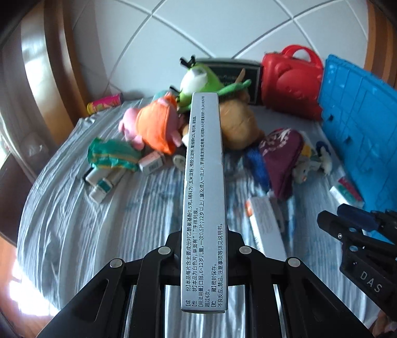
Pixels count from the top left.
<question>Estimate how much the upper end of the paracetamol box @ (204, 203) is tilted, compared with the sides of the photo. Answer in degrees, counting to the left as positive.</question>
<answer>0</answer>
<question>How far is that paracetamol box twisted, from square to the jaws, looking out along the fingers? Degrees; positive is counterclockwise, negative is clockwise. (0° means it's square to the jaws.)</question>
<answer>0</answer>
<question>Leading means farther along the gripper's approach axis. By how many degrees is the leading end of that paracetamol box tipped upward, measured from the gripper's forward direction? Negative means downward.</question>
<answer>51</answer>
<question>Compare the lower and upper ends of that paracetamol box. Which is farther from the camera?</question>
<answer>Upper</answer>
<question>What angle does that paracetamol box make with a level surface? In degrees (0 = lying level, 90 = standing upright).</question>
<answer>16 deg</answer>
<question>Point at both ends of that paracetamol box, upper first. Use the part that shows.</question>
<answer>(203, 92) and (204, 312)</answer>
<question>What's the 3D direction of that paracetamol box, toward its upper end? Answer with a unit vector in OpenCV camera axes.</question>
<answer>[0.01, -0.89, 0.45]</answer>
